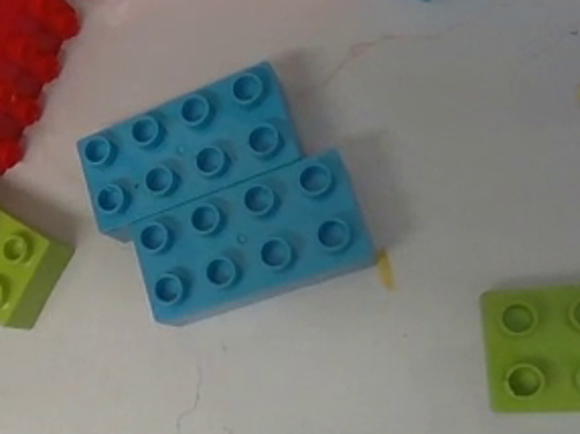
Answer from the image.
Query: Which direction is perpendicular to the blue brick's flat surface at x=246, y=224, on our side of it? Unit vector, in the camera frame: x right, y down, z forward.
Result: x=-0.20, y=-0.21, z=-0.96
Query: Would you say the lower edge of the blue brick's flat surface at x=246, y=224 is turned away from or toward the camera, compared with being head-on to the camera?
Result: Toward
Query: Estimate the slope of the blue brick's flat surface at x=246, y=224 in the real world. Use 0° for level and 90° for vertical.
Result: 1°
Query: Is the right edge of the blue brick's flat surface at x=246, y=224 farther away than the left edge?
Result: No
